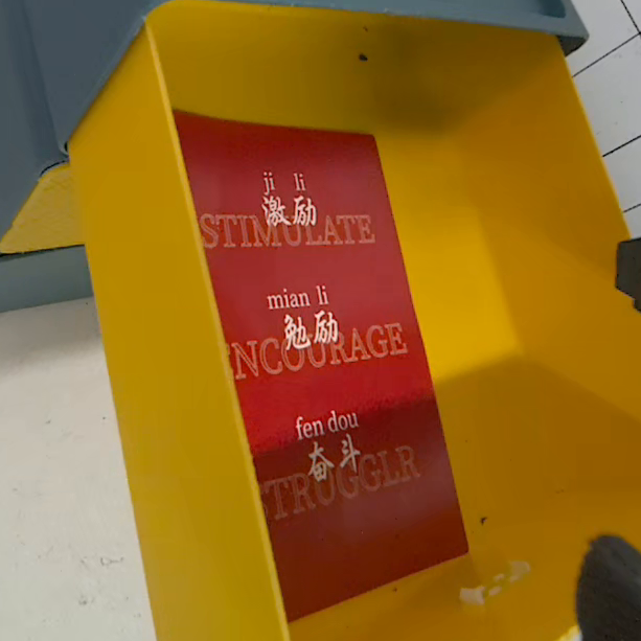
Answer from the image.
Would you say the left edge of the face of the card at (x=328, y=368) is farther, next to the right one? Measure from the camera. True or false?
False.

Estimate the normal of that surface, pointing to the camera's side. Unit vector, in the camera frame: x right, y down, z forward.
x=0.65, y=-0.17, z=-0.74

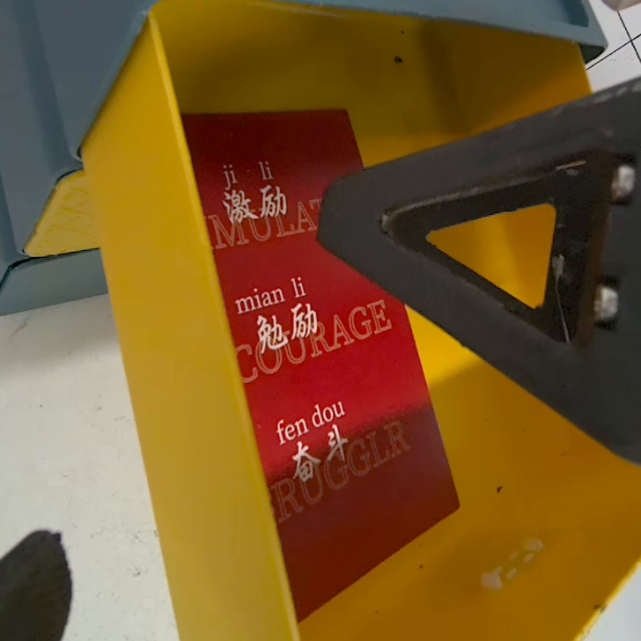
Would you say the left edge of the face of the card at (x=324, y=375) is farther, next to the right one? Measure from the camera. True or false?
False.

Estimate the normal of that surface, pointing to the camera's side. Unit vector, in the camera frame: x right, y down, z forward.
x=0.62, y=-0.13, z=-0.77

